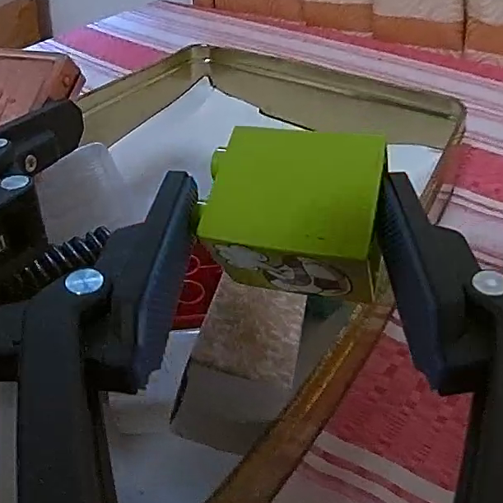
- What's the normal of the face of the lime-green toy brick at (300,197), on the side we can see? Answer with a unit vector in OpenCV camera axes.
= [-0.15, -0.36, -0.92]
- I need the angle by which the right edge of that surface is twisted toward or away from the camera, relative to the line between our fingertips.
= 6 degrees toward the camera
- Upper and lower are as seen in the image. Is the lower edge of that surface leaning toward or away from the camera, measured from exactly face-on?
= Toward the camera
